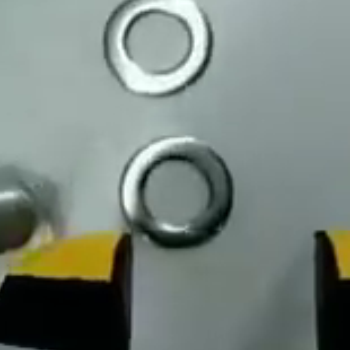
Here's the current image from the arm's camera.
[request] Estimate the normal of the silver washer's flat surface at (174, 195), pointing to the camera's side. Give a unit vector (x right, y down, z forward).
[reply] (-0.02, 0.02, -1.00)
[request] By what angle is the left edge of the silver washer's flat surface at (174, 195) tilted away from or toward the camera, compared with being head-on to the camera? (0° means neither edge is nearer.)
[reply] away from the camera by 1 degree
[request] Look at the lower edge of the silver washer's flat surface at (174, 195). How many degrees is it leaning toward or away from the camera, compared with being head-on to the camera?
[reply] away from the camera by 4 degrees
